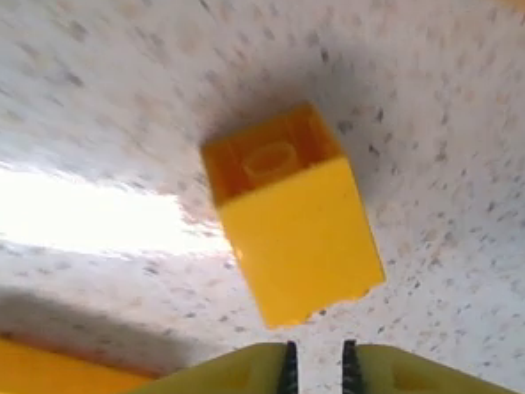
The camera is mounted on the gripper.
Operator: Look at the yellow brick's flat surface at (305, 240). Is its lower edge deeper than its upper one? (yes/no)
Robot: yes
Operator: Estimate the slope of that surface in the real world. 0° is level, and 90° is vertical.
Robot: 2 deg
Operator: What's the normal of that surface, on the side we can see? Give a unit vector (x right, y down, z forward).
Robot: x=0.19, y=0.45, z=-0.87
